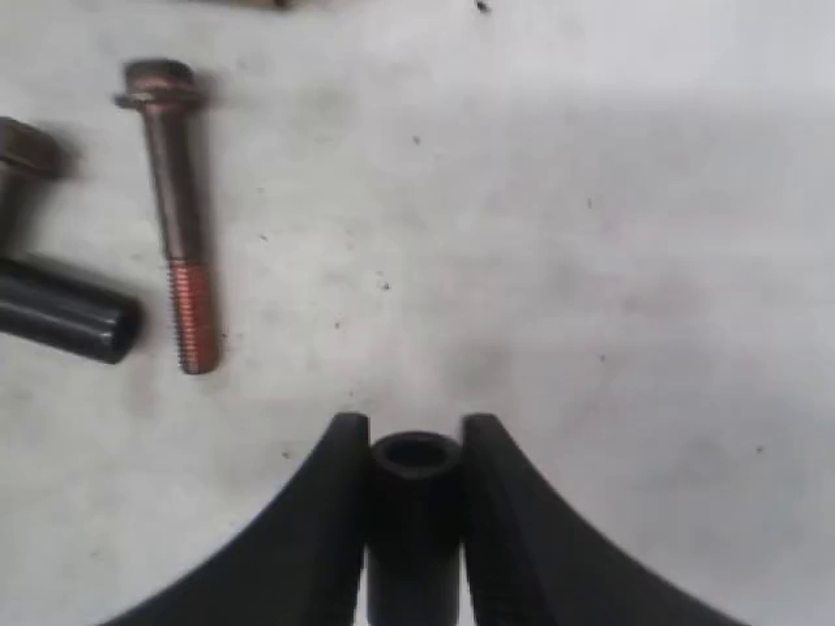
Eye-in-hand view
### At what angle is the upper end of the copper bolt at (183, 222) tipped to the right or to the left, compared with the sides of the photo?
8° to the left

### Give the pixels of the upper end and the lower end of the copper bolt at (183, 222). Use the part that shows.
(159, 59) and (204, 373)

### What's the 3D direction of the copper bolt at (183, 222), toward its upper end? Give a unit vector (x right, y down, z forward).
x=-0.07, y=-0.97, z=-0.24

